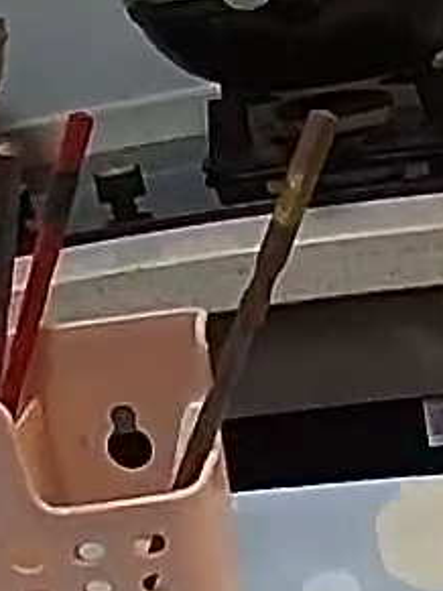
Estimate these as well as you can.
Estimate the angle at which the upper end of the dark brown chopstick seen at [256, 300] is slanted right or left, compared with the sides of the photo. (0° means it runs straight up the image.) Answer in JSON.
{"direction": "right", "degrees": 21}
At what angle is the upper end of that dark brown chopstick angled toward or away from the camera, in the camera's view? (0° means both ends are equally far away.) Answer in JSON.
{"direction": "toward", "degrees": 4}
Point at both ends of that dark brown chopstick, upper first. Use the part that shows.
[327, 110] and [182, 491]
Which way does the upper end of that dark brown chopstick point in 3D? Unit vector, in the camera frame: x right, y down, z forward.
[0.36, -0.93, -0.07]
